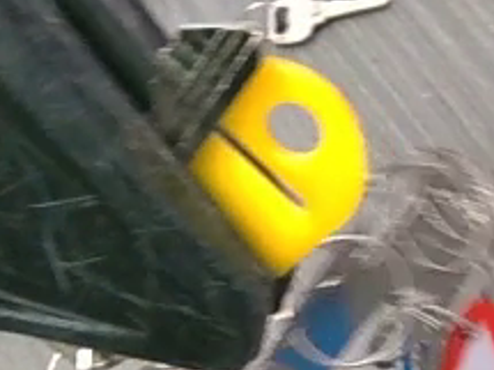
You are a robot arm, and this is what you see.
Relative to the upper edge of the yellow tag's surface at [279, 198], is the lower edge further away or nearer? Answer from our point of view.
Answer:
Further away.
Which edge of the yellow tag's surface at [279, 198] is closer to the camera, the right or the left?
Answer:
Right.
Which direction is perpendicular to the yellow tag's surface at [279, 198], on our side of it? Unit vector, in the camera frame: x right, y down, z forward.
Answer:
(-0.23, 0.37, -0.90)
